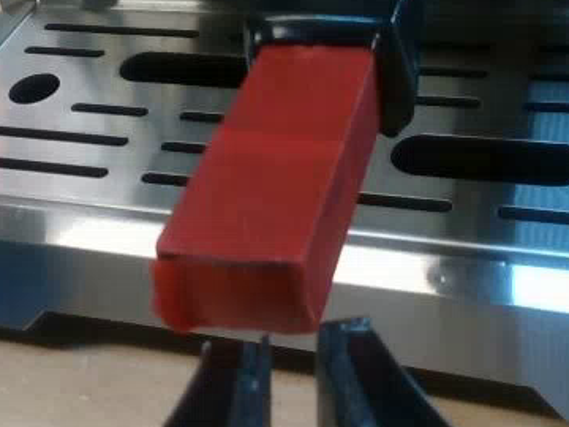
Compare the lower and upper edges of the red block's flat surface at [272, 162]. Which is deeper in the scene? upper
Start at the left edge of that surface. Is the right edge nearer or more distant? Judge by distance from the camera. nearer
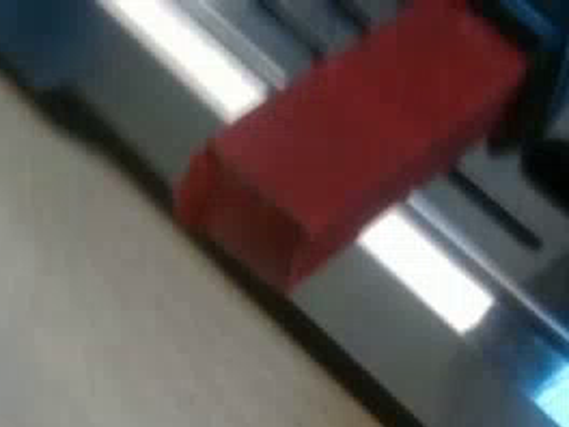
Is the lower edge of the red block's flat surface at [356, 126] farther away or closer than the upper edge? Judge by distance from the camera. closer
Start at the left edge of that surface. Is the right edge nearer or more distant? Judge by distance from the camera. more distant
